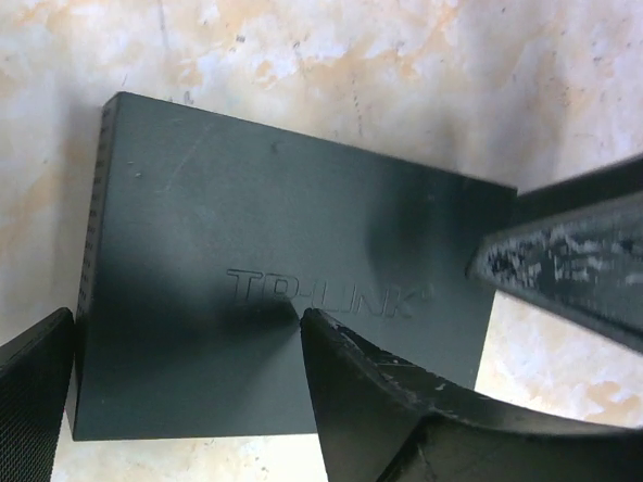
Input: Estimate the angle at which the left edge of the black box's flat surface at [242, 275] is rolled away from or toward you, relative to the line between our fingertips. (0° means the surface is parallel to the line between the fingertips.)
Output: 20 degrees toward me
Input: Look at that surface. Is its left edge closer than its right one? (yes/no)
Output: Yes
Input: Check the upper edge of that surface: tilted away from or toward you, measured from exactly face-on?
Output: Toward me
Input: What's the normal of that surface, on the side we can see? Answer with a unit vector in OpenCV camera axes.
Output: [0.58, 0.10, -0.81]
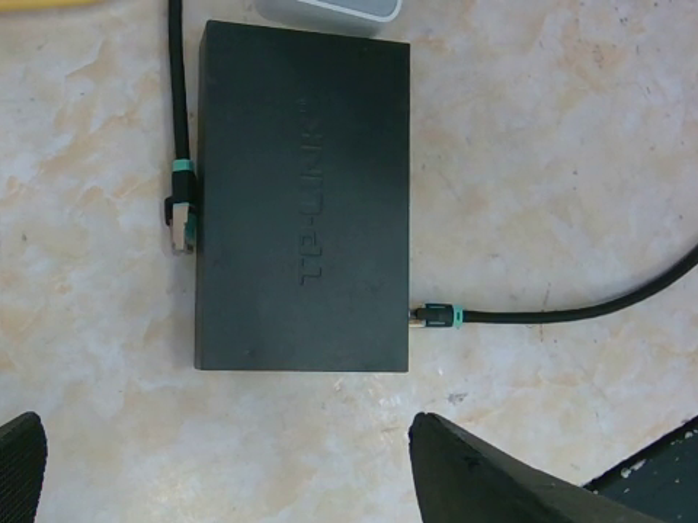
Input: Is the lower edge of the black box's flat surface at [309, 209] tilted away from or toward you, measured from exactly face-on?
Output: Toward me
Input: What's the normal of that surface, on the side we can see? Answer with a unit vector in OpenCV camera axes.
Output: [0.37, -0.14, -0.92]
